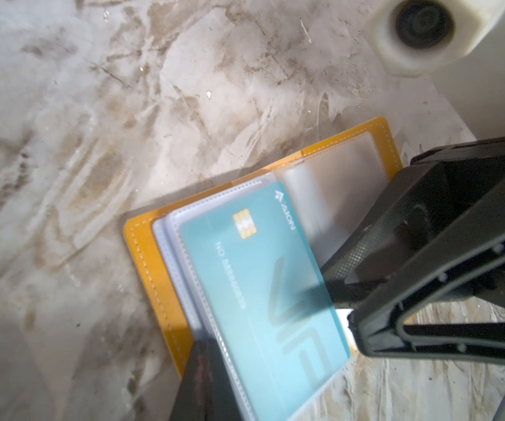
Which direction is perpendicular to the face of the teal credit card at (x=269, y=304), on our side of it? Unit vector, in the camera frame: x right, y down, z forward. x=0.52, y=-0.18, z=-0.84
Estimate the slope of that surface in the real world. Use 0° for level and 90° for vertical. 5 deg
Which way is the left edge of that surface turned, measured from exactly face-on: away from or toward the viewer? toward
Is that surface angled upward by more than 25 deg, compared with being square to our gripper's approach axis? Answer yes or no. yes
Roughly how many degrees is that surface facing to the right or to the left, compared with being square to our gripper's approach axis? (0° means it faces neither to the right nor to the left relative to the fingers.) right by 23 deg
